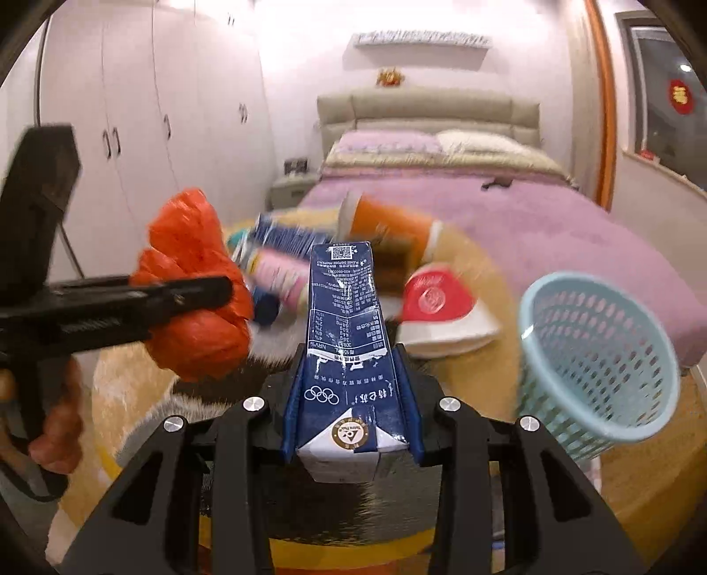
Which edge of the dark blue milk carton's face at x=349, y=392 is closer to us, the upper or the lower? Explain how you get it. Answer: Normal (right, down, forward): [-0.02, -0.83, -0.55]
Result: The lower edge
